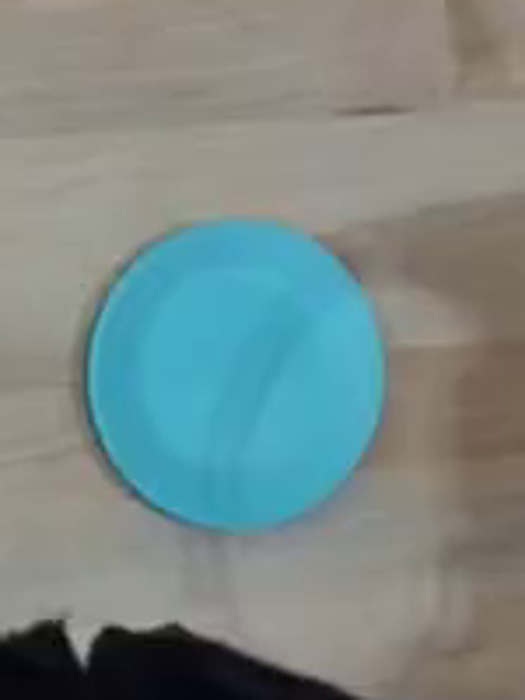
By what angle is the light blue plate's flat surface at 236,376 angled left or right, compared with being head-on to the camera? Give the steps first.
Normal (right, down, forward): [0.43, -0.11, -0.89]
Result: right by 25°
